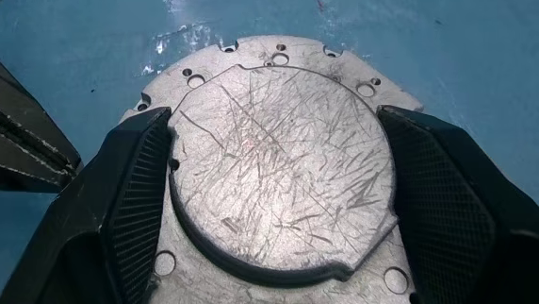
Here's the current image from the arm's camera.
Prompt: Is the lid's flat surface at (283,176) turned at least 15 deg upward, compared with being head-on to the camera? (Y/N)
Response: Y

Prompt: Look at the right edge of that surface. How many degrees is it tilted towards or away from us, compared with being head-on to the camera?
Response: Away from us by 3 deg.

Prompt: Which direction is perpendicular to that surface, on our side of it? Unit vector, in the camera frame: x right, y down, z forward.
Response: x=0.02, y=-0.48, z=-0.88

